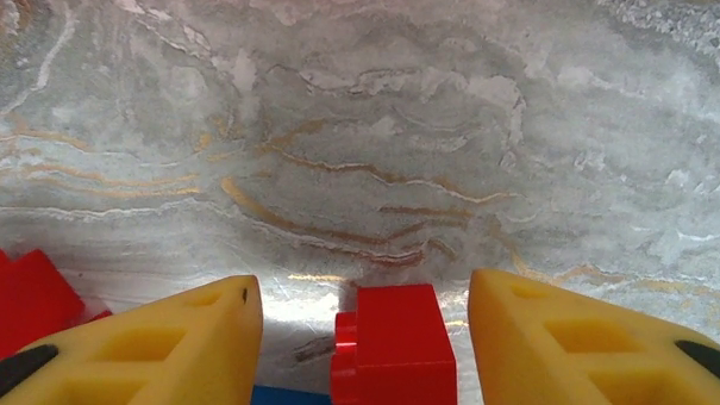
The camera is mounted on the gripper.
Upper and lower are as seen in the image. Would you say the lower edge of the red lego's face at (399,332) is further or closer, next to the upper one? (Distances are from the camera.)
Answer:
closer
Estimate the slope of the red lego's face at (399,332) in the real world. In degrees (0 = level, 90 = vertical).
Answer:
89 degrees
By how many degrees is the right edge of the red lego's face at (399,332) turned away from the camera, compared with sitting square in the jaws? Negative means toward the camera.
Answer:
-3
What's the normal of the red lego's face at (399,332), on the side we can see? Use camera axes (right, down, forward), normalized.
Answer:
[-0.07, -0.95, -0.31]
